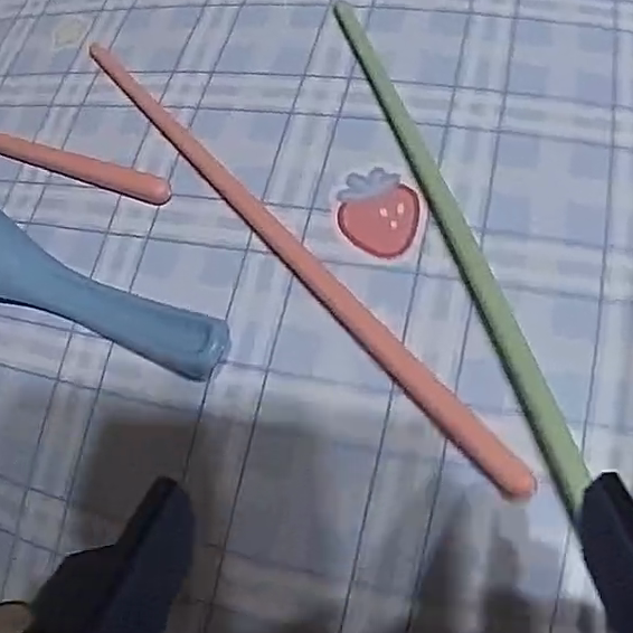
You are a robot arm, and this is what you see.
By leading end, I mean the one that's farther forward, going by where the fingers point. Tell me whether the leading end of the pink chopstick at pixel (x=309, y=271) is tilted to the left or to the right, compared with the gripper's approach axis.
to the left
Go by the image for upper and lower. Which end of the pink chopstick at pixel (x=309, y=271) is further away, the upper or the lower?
the upper end
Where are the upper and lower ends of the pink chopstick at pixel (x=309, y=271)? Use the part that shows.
(x=92, y=45) and (x=530, y=494)
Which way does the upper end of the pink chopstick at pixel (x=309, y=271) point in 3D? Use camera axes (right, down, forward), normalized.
x=-0.63, y=-0.67, z=0.39
